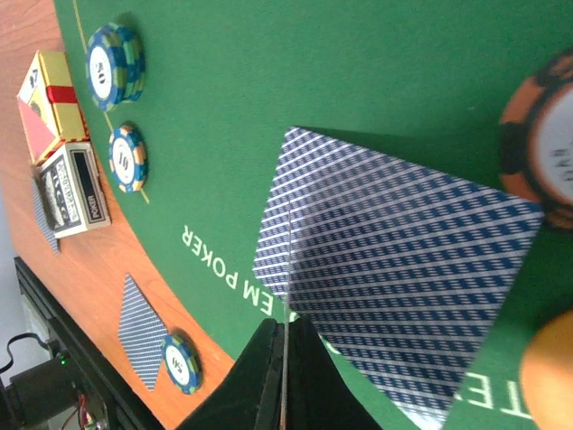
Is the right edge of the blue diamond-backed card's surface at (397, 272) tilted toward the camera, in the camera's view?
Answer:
yes
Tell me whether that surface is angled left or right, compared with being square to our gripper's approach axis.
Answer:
left
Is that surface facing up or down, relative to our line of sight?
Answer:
down
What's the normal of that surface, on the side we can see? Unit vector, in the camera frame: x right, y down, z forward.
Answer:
x=-0.69, y=0.17, z=-0.71
